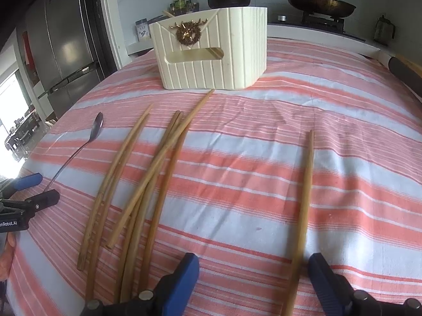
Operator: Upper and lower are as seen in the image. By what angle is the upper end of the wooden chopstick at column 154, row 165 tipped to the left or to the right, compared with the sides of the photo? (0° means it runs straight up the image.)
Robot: 33° to the right
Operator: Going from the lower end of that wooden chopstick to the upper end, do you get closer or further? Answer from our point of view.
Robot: Further
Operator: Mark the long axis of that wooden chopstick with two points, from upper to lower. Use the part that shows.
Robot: column 213, row 89 and column 109, row 249
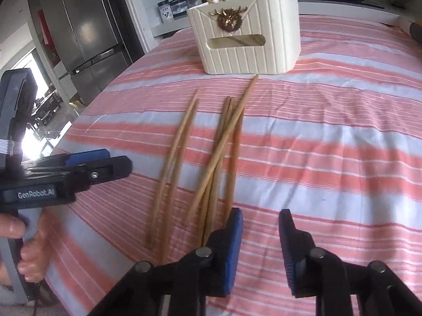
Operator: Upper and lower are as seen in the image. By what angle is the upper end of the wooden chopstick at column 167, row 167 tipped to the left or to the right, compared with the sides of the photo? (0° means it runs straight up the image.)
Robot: 18° to the right
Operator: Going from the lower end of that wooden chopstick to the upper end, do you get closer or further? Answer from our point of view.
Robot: Further
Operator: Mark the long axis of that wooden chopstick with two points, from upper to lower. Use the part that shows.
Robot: column 197, row 89 and column 147, row 248
